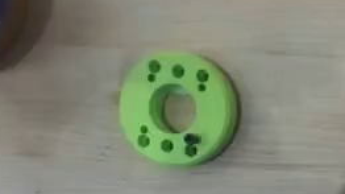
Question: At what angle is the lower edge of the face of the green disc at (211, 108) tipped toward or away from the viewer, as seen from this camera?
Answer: toward by 5°

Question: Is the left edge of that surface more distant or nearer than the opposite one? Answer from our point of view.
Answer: more distant

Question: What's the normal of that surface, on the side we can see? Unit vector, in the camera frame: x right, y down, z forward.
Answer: [-0.45, -0.10, -0.89]

